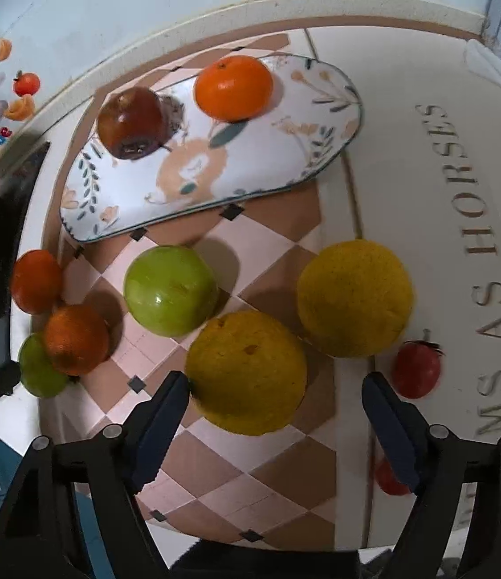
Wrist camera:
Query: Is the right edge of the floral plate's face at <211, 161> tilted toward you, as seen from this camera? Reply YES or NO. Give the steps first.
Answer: Normal (right, down, forward): x=-0.29, y=-0.19, z=-0.94
Result: YES
